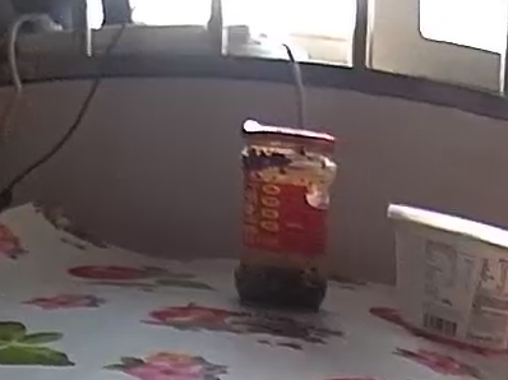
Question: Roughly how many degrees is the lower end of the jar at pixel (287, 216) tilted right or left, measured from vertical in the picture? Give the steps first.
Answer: Ends: lower (280, 310); upper (292, 122)
Result: 3° left.

